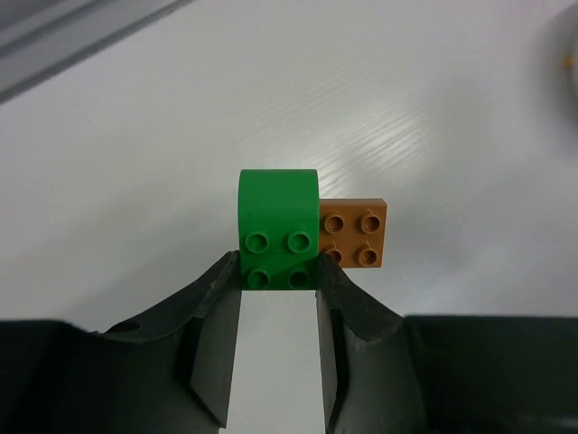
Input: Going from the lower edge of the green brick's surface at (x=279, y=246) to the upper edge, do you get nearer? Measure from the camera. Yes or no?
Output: yes
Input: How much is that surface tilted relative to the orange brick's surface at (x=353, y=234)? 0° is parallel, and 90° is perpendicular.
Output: 4 degrees
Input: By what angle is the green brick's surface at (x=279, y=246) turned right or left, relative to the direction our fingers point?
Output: 3 degrees right
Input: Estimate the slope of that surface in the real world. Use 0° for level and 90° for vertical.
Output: 19 degrees
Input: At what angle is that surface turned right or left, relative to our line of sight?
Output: 0 degrees
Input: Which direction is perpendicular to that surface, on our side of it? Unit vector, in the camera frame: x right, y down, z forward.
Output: x=0.03, y=0.32, z=-0.95
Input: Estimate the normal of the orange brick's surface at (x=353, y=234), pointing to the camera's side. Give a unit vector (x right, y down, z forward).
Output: x=0.08, y=0.26, z=-0.96
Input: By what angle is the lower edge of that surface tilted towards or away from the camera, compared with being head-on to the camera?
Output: 18 degrees away from the camera
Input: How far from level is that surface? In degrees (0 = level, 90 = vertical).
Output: 15 degrees
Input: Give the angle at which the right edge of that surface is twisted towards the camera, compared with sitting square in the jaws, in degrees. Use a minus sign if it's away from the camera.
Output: -5
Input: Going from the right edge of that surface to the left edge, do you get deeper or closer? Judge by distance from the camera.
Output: closer
